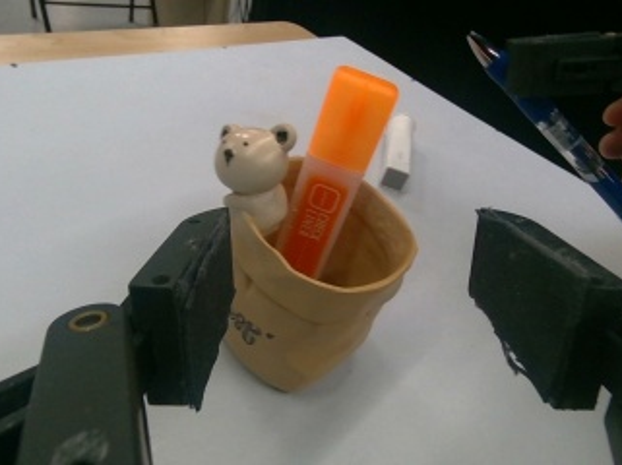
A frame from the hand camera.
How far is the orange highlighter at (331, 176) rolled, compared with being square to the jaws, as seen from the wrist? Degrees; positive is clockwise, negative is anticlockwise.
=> 18
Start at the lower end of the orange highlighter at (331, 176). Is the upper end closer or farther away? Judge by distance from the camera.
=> Closer
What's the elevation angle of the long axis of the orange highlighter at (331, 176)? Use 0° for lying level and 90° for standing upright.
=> 81°
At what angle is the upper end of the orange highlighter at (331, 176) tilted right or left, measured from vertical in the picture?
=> Right by 21°
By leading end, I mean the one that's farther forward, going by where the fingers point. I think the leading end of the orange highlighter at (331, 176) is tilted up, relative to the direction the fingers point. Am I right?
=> Nope
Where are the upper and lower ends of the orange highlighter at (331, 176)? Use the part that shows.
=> (369, 74) and (295, 271)
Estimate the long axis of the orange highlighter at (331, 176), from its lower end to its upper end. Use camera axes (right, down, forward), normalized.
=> (0.30, -0.79, -0.54)
